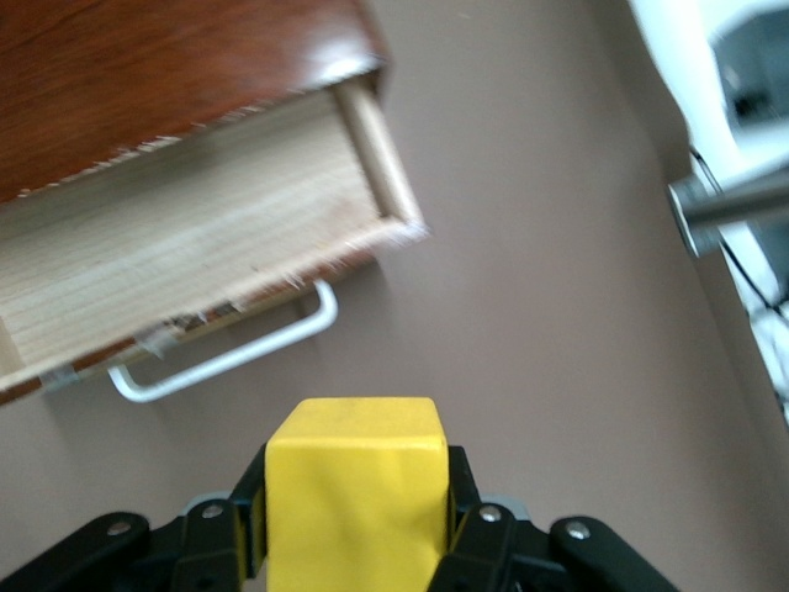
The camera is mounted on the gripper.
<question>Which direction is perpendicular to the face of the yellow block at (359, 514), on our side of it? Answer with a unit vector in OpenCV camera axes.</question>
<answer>[0.00, -0.04, -1.00]</answer>
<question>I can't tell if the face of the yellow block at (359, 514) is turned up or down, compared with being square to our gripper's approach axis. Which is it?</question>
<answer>up</answer>
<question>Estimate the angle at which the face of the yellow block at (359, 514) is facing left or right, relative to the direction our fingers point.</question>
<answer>0°</answer>
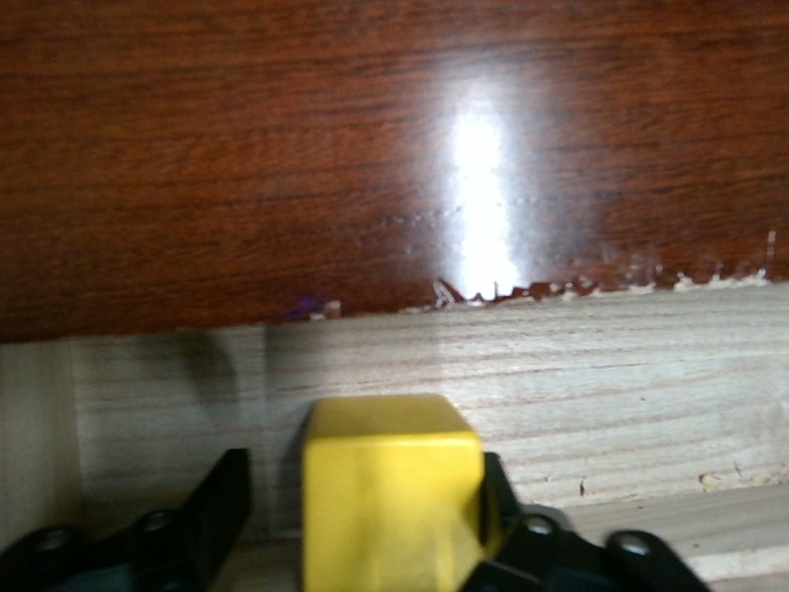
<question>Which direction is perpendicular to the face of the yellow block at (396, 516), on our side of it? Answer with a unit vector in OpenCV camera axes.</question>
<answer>[0.11, -0.04, -0.99]</answer>
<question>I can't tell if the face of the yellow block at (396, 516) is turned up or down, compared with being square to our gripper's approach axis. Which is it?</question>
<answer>up</answer>
